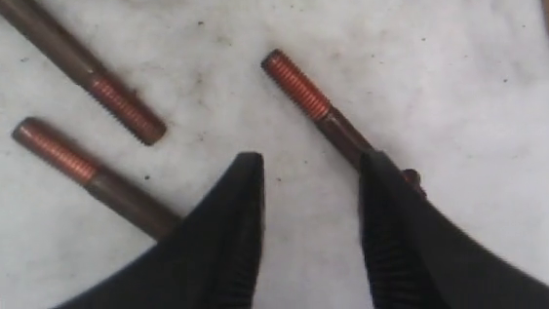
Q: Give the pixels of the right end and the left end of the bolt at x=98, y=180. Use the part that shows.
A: x=171, y=234 and x=20, y=124
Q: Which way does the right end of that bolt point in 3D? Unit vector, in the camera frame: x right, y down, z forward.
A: x=0.78, y=0.60, z=0.19
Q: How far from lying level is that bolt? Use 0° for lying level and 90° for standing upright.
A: 5 degrees.
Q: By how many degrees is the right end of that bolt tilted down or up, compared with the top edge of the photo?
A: 36 degrees down.
